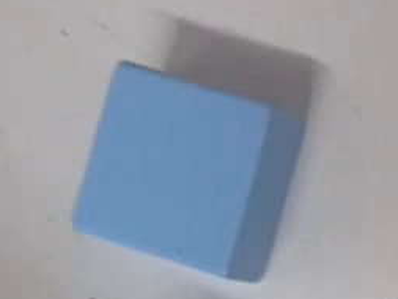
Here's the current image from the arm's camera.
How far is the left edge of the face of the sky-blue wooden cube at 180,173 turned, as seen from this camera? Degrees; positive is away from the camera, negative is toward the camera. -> 27
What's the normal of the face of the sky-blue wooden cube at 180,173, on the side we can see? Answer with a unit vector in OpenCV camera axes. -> [-0.44, -0.14, -0.89]
